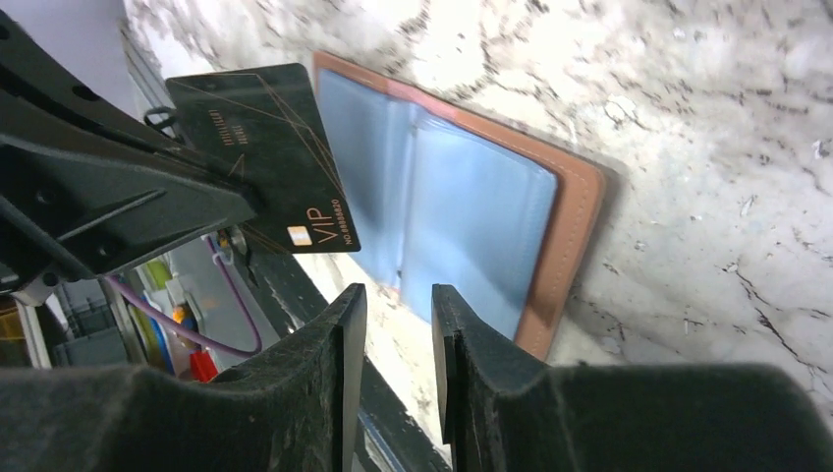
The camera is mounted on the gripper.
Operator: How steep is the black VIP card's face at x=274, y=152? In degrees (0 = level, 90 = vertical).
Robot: 46°
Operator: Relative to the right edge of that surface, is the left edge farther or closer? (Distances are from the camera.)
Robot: farther
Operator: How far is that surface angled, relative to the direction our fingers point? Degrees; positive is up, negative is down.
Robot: 8
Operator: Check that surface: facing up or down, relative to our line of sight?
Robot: down
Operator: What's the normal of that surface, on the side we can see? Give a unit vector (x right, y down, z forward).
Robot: x=-0.08, y=0.66, z=-0.74
